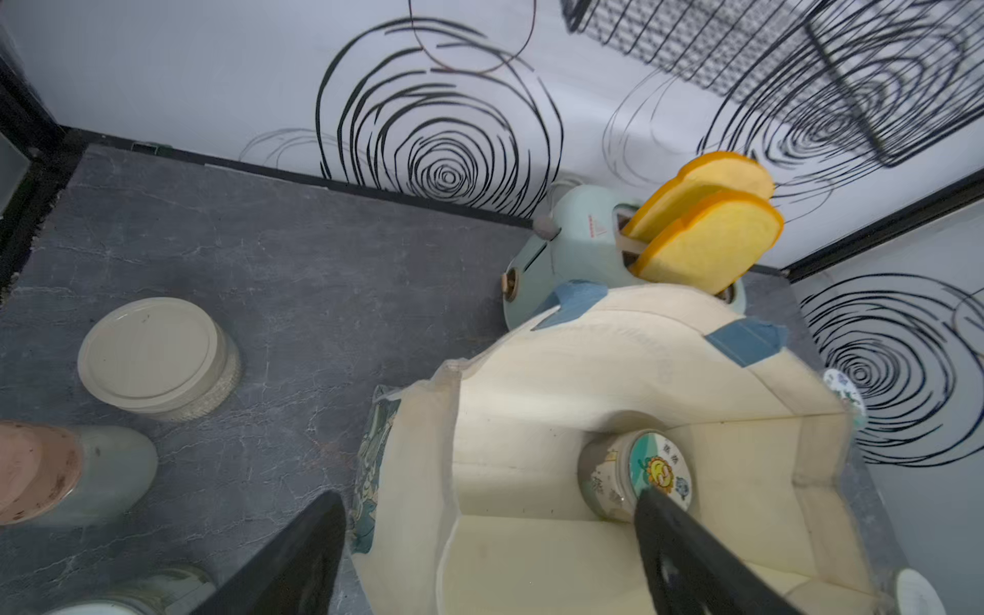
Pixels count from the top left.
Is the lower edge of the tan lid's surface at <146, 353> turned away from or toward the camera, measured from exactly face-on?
Toward
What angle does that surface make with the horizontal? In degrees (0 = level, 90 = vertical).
0 degrees
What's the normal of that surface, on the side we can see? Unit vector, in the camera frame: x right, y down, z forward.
[0.33, -0.39, -0.86]
